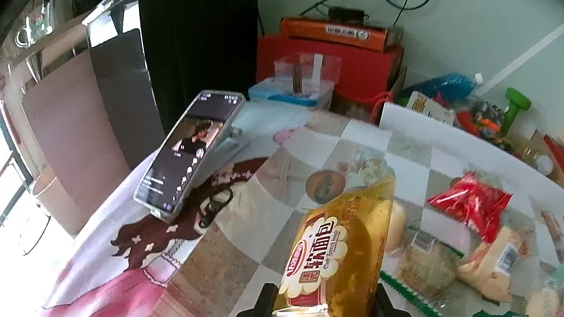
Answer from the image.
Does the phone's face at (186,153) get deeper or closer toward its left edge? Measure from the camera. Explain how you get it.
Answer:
Normal (right, down, forward): (-0.18, -0.54, -0.82)
Result: deeper
